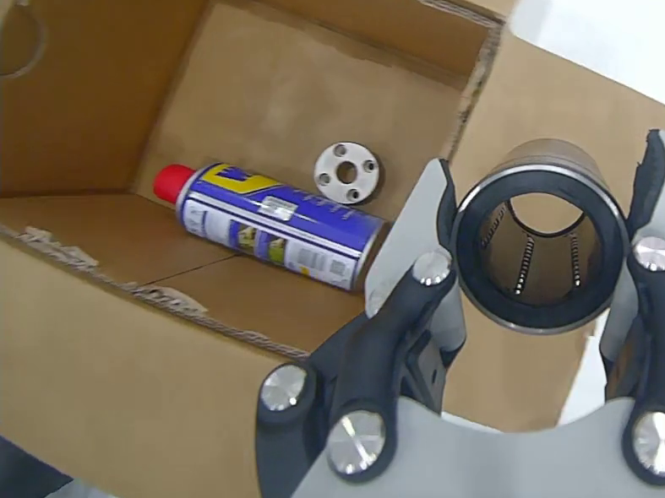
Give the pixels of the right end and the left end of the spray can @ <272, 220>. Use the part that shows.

<370, 257> and <156, 175>

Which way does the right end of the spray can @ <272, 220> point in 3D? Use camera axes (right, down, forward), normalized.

[0.88, 0.38, -0.28]

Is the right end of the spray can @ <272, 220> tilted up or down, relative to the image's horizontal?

Down.

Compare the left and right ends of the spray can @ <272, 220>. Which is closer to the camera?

The right end.

